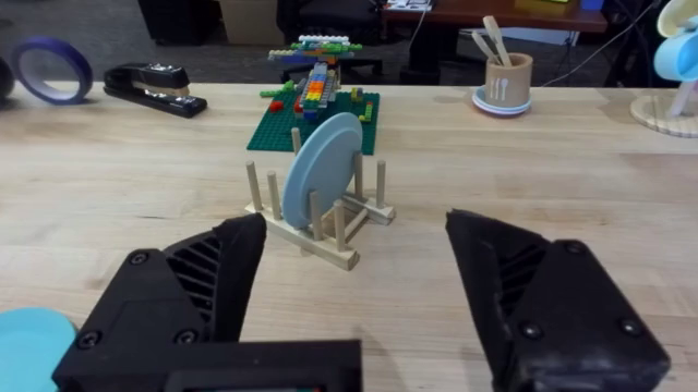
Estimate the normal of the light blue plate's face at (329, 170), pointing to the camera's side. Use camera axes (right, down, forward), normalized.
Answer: x=0.80, y=0.43, z=-0.41
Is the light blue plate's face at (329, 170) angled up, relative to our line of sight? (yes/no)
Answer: No.
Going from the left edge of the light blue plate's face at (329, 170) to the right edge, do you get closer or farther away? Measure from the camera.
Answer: Farther away.
